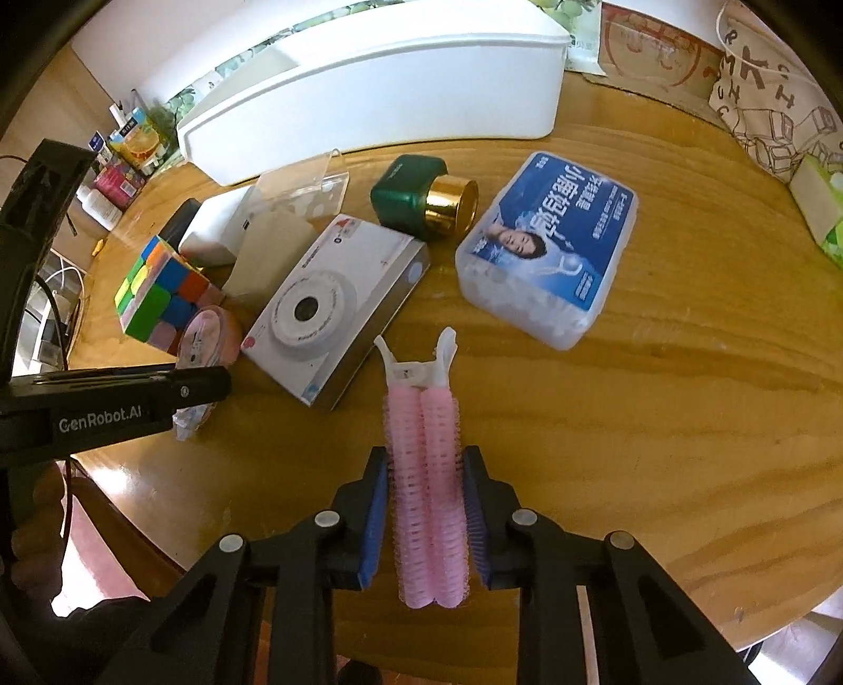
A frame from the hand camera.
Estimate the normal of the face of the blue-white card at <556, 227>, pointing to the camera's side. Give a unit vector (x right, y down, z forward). (-0.18, -0.35, -0.92)
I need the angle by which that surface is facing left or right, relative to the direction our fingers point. 11° left
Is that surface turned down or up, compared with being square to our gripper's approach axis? Up
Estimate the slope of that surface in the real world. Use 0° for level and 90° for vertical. 1°
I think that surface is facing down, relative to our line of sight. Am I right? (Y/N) N
